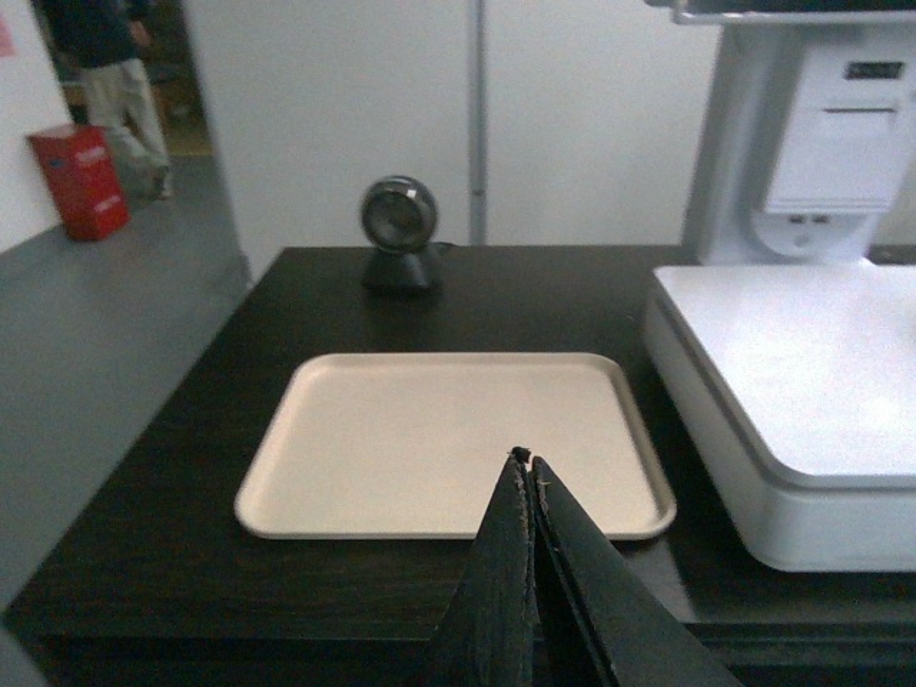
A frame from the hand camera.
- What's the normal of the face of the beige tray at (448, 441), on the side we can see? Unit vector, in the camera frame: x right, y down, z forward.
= x=-0.03, y=-0.86, z=-0.50
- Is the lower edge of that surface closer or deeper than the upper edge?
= Closer
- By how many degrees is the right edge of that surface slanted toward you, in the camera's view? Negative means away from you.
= 4
